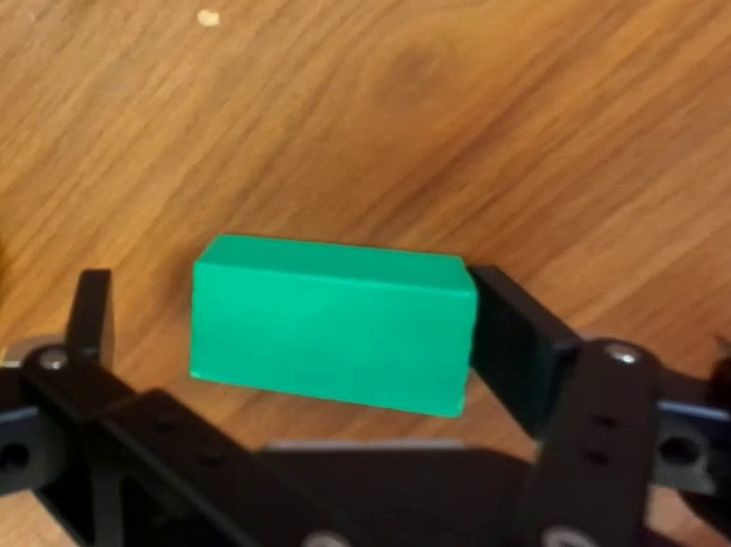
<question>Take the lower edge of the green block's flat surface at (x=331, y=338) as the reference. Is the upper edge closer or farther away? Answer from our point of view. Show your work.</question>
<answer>Normal (right, down, forward): x=0.01, y=0.24, z=-0.97
Result: Closer.</answer>
